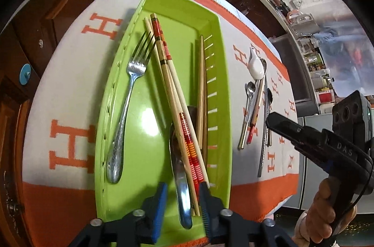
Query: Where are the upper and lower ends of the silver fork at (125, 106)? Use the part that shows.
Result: (151, 32) and (112, 183)
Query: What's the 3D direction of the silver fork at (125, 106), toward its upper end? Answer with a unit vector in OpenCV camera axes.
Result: x=0.12, y=-0.95, z=0.28
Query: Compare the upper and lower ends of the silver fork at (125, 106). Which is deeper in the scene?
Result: The upper end
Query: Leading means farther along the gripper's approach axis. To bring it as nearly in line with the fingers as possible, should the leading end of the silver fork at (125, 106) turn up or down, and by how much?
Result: Turn it down by 68°
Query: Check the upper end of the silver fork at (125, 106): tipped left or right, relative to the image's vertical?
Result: Right
